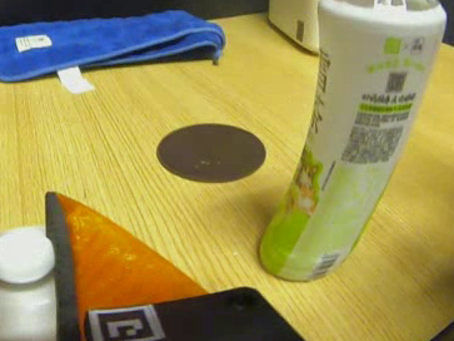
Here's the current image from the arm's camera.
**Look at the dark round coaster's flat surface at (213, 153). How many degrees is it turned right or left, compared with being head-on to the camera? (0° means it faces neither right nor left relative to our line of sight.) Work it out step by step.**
Normal (right, down, forward): (0.10, -0.77, -0.63)
Result: 7 degrees right

